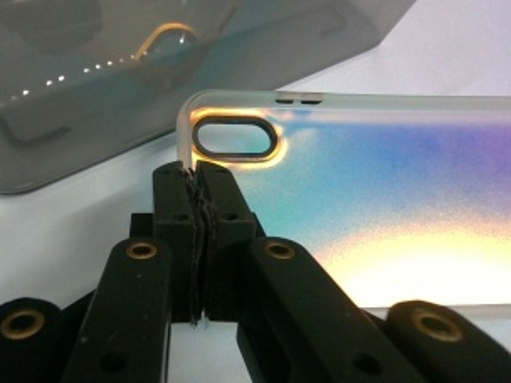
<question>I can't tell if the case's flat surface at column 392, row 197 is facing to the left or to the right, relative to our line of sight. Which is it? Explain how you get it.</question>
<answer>Normal (right, down, forward): [0.26, -0.29, -0.92]
Result: Right</answer>
